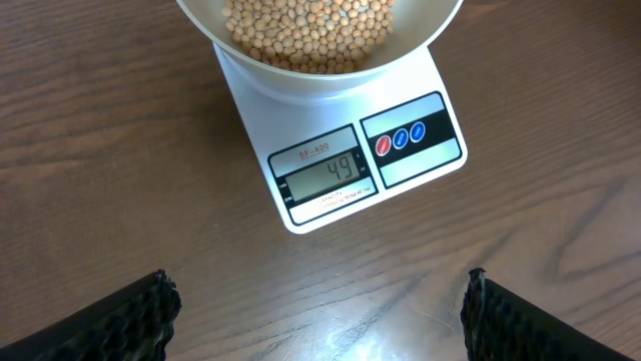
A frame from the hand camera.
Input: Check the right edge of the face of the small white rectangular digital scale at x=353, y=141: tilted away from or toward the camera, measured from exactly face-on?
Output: Away
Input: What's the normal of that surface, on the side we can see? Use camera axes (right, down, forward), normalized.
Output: (0.10, 0.00, -0.99)
